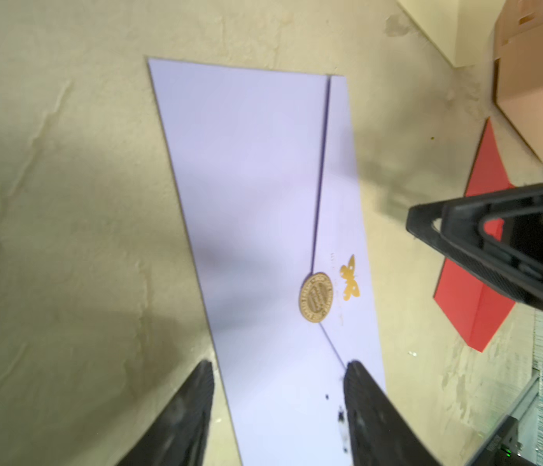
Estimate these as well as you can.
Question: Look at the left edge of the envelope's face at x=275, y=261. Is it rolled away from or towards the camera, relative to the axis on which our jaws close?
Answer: towards the camera

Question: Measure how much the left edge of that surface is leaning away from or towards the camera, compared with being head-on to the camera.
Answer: 36 degrees towards the camera

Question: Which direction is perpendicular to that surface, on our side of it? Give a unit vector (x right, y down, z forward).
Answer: x=0.56, y=0.05, z=-0.83

